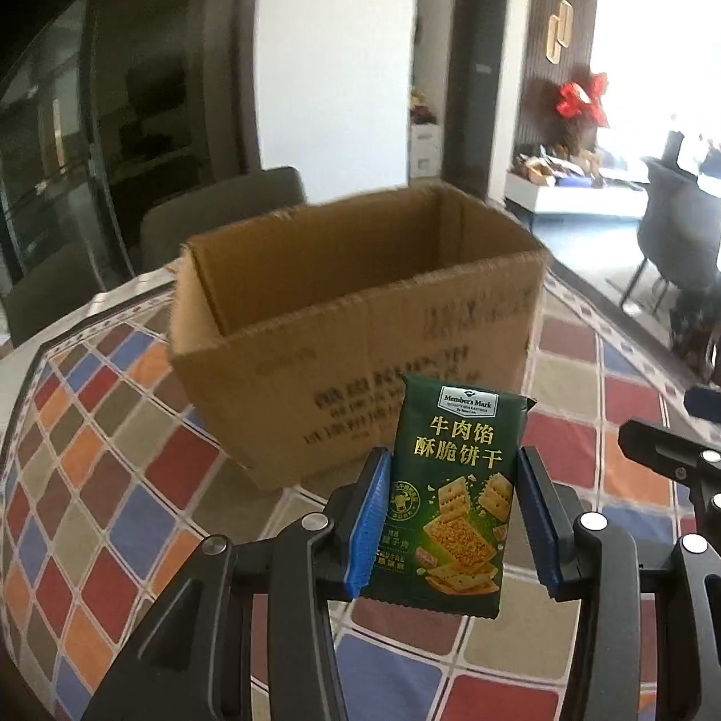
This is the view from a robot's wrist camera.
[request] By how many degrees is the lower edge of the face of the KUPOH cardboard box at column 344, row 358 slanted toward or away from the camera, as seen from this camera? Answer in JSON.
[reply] {"direction": "away", "degrees": 43}
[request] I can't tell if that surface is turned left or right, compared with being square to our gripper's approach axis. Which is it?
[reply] right
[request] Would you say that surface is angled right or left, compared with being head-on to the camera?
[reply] right
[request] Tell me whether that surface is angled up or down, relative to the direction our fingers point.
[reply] down
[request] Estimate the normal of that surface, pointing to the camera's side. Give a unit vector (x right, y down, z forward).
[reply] (0.33, 0.65, -0.68)
